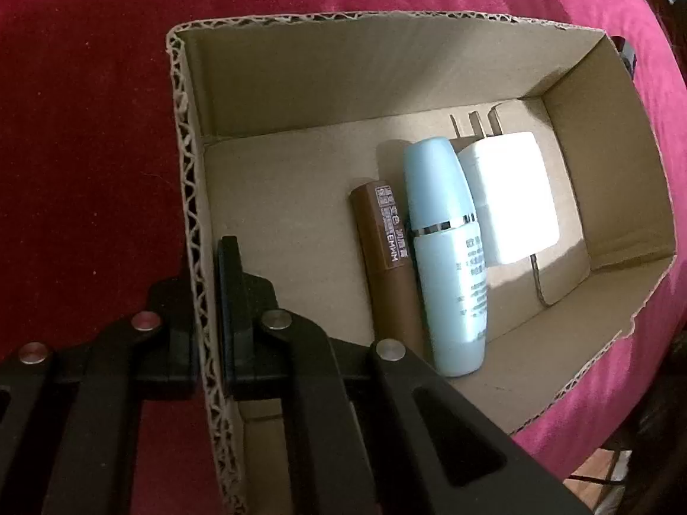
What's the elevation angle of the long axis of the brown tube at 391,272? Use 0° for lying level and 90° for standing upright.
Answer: 2°
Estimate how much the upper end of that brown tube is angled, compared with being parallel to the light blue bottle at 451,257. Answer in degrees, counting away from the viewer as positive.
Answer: -1
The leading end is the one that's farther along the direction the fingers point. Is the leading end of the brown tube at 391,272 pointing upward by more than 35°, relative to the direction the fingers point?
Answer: Yes
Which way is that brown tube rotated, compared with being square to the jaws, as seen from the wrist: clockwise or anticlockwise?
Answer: Anticlockwise
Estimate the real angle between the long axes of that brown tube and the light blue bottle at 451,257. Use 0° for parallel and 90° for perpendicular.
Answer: 5°
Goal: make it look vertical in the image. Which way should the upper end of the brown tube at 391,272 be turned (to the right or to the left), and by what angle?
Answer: Turn it 12° right
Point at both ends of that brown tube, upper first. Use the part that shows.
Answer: 368,182 and 406,361
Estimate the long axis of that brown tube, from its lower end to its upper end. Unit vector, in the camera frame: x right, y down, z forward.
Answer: [-0.24, -0.97, -0.01]
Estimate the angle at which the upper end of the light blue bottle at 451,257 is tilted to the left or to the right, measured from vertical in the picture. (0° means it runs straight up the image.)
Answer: 7° left
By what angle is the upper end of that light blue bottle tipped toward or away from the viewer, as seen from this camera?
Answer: 4° toward
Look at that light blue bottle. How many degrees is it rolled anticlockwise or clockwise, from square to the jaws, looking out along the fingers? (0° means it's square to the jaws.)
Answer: 6° anticlockwise
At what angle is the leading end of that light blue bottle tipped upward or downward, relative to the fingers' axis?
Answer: 56° up
